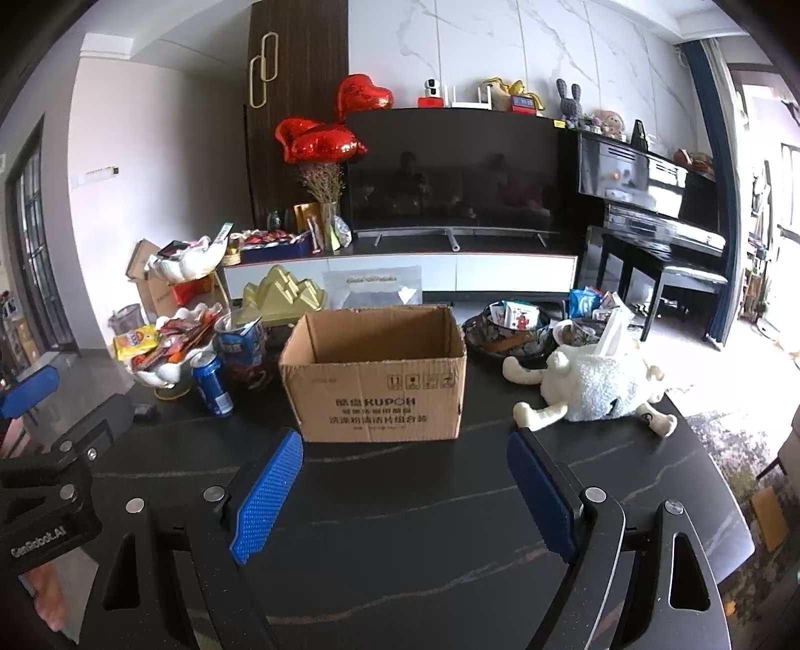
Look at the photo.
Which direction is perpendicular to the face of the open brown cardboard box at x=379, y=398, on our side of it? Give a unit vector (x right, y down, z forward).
x=0.00, y=0.51, z=-0.86

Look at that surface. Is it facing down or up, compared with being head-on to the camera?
Down

